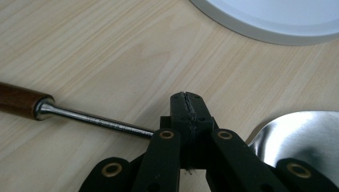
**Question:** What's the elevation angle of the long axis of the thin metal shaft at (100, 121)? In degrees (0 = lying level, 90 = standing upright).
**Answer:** 3°

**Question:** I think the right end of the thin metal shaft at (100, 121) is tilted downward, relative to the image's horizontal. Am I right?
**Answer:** yes

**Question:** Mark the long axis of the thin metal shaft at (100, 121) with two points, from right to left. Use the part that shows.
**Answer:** (152, 134) and (36, 106)

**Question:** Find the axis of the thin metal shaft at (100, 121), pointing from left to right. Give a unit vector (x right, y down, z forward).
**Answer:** (0.97, 0.24, 0.03)

